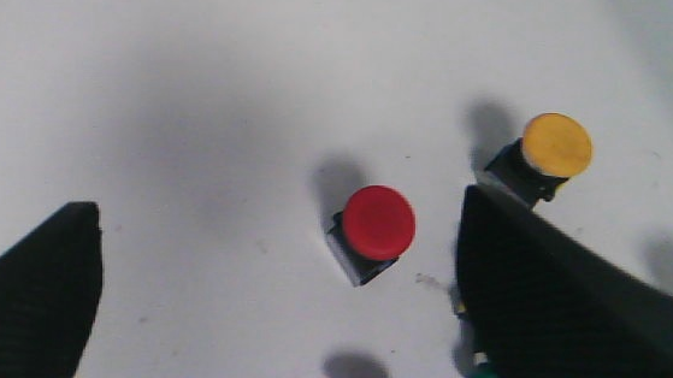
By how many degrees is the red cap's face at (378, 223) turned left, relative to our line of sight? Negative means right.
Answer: -12
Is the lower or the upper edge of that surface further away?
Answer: Upper.
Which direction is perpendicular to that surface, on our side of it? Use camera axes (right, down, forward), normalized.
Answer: (0.14, -0.27, -0.95)
